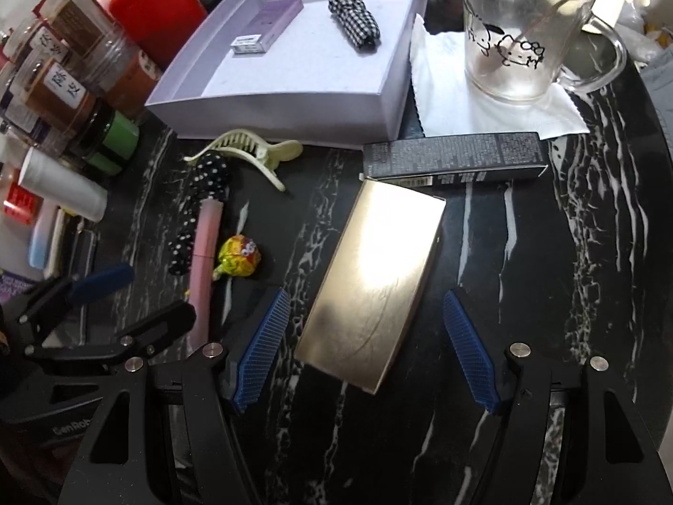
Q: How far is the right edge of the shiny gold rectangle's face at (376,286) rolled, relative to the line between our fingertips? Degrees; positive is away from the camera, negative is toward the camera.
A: -11
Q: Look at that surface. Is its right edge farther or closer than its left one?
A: closer
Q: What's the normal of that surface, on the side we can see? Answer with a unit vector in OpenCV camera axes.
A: (-0.29, -0.20, -0.94)
